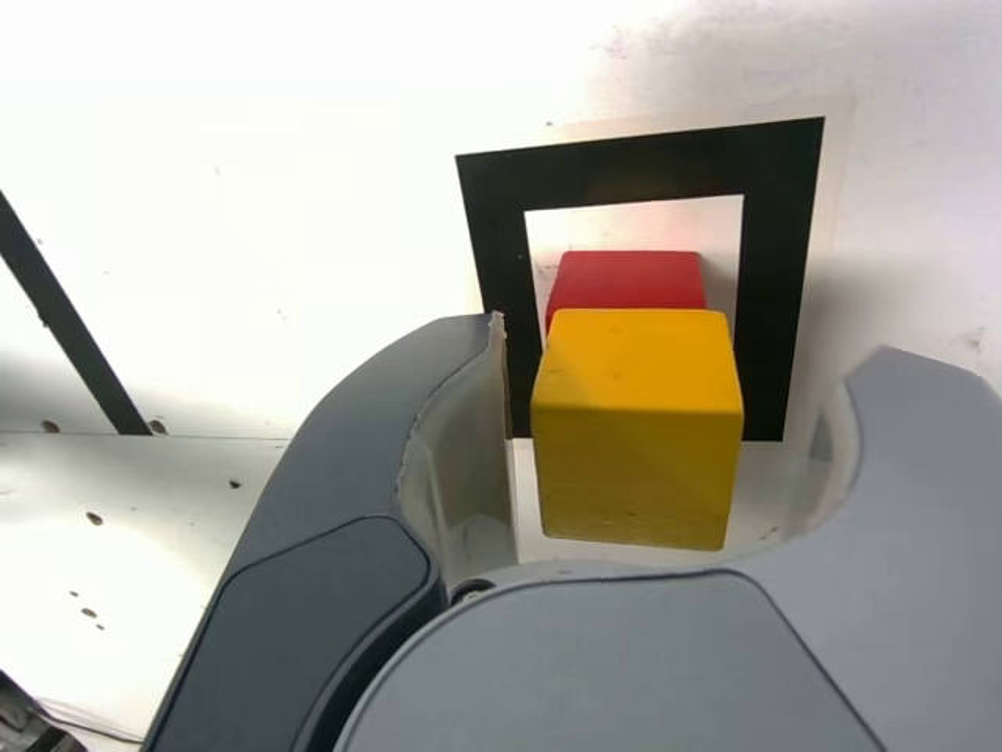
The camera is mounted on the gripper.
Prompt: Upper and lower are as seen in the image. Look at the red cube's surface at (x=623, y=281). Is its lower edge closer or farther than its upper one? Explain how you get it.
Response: Normal (right, down, forward): [-0.09, -0.82, -0.56]
Result: closer

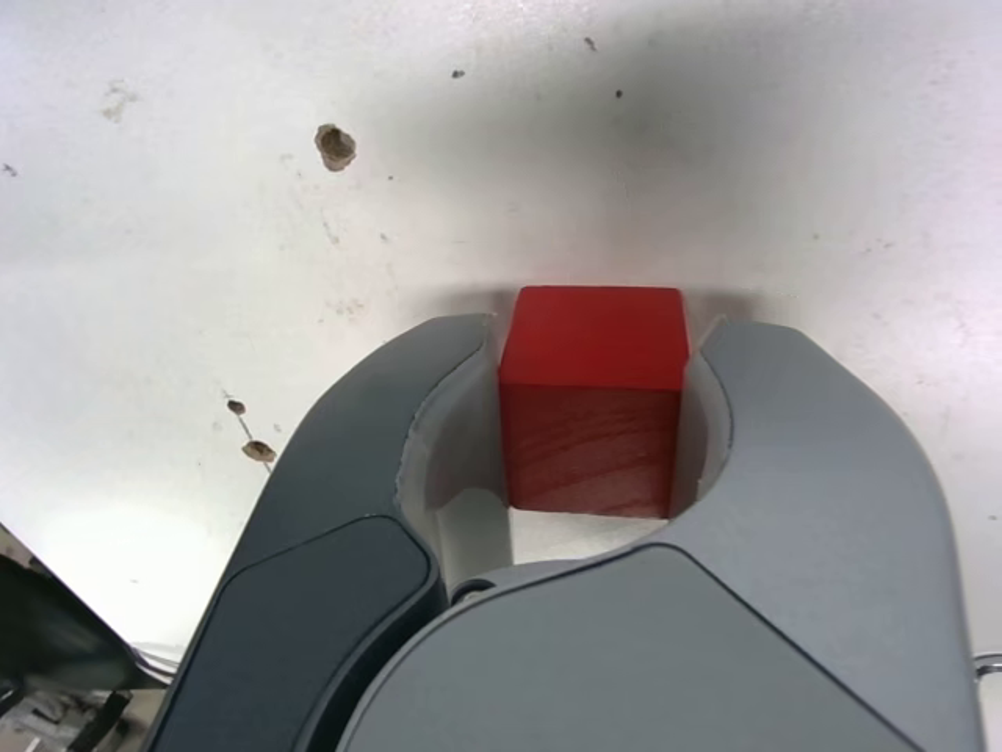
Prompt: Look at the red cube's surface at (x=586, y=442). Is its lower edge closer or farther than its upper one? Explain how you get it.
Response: Normal (right, down, forward): [-0.15, 0.51, -0.85]
Result: farther

